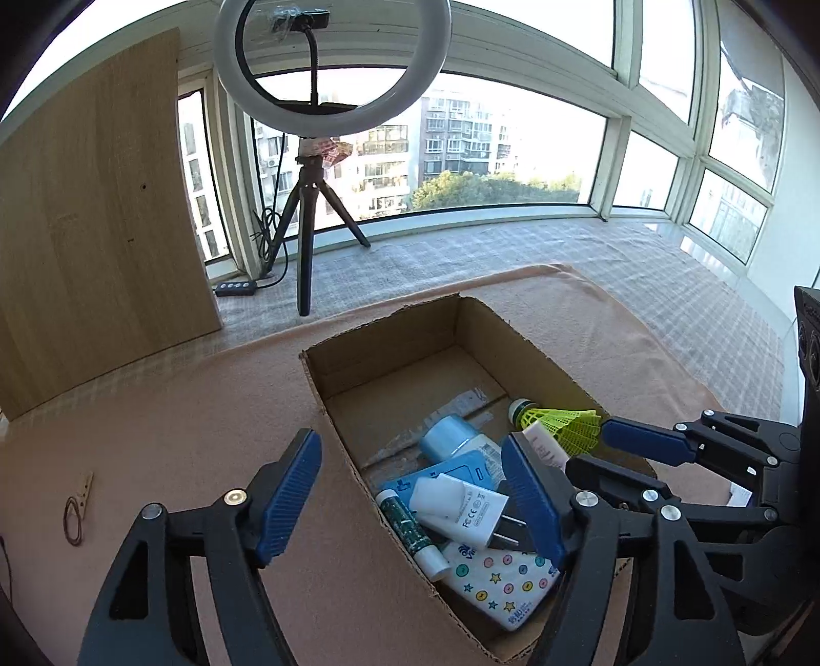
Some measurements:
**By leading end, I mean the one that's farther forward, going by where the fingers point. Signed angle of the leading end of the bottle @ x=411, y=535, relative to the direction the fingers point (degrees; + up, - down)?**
13

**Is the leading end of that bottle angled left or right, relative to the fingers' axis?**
Left

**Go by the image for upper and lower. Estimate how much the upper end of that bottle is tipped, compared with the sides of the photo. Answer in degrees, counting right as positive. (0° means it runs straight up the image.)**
-35

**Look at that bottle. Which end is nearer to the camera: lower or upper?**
The lower end

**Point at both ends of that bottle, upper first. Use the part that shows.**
x=382, y=491 and x=442, y=578

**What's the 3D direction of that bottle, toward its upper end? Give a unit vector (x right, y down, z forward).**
x=-0.49, y=-0.38, z=0.79

